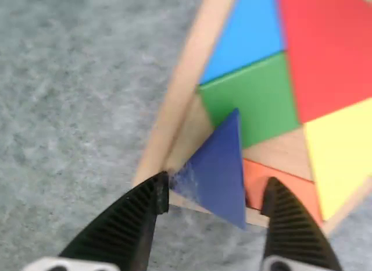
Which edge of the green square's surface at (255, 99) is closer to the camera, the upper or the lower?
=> The upper edge
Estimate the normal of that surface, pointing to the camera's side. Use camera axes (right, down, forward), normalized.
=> x=0.06, y=0.48, z=-0.88
